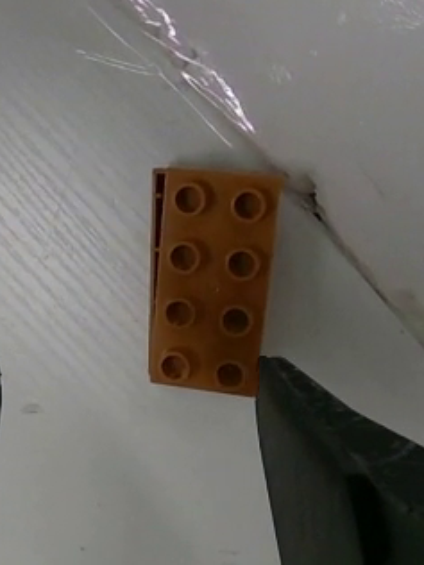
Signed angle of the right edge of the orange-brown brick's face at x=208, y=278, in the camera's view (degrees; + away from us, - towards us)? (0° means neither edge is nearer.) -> -5
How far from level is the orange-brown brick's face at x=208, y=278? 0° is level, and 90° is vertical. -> 6°.
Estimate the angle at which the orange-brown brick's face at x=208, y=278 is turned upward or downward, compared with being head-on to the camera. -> 9° down.
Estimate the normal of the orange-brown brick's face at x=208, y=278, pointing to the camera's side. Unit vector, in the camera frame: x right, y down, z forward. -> x=-0.08, y=0.16, z=-0.98
